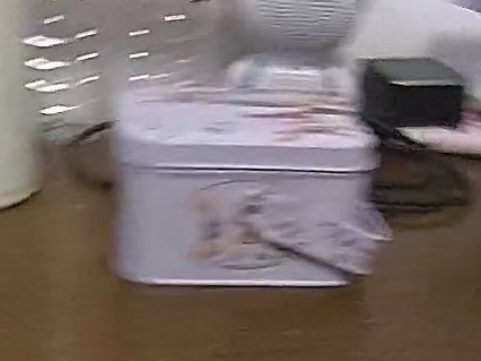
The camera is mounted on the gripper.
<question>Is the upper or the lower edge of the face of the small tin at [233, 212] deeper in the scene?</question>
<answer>lower</answer>
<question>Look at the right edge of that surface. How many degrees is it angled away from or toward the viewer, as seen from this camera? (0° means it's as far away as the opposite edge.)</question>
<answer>away by 7 deg</answer>
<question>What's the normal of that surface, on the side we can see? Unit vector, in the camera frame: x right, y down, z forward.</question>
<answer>x=0.13, y=0.32, z=-0.94</answer>
